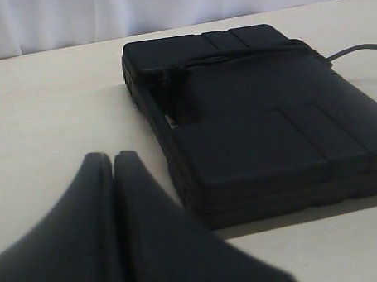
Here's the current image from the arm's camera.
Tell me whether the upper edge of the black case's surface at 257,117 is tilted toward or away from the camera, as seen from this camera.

away from the camera

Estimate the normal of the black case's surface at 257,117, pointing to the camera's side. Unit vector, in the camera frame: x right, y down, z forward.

[0.01, -0.73, -0.69]

